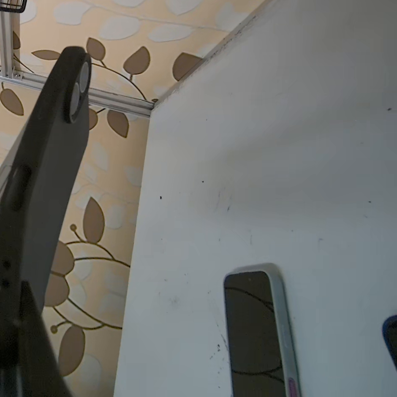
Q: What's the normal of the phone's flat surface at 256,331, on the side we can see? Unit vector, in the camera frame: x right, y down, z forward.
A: x=-0.86, y=-0.20, z=-0.48
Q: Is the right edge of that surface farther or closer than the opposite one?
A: closer
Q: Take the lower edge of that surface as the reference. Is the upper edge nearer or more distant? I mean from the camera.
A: more distant
